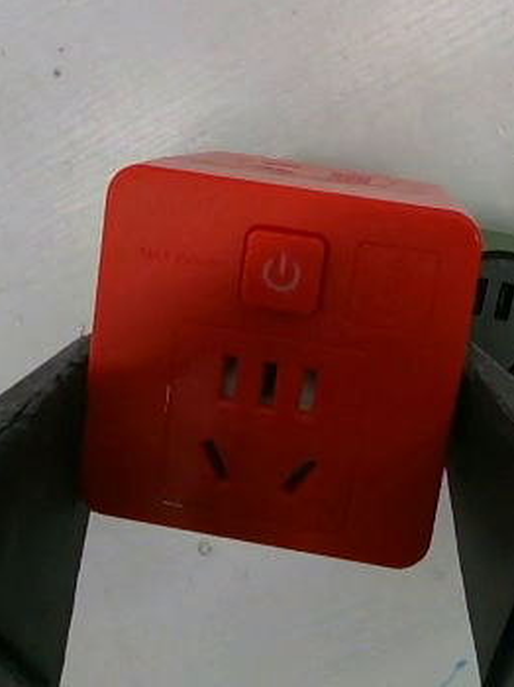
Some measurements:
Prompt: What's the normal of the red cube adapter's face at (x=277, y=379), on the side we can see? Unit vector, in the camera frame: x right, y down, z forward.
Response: x=-0.15, y=0.27, z=-0.95

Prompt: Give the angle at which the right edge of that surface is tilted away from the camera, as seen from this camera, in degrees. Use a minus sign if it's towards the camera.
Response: -8

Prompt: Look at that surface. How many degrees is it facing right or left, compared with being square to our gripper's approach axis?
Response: 7° left.

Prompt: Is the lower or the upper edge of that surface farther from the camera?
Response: The lower edge.

